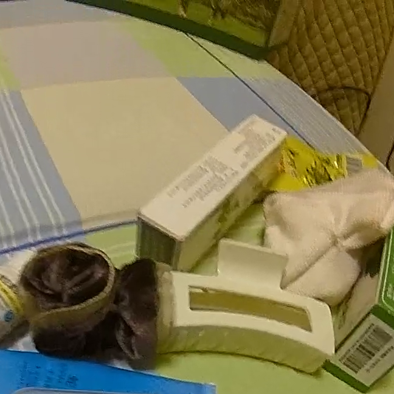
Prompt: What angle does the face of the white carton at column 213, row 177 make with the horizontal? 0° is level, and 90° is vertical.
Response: 6 degrees

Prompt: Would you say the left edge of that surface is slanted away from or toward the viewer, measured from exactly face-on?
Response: toward

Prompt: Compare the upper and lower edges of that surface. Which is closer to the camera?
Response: lower

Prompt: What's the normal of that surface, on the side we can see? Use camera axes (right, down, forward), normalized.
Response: [0.21, -0.70, -0.69]

